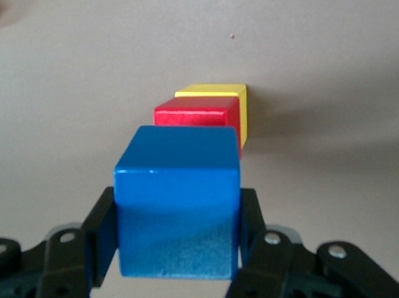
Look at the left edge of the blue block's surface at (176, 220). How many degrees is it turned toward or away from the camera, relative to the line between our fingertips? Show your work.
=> Normal (right, down, forward): x=-0.08, y=0.34, z=-0.94
Line between the fingertips: x=1.00, y=-0.01, z=-0.01
Result: 4° away from the camera
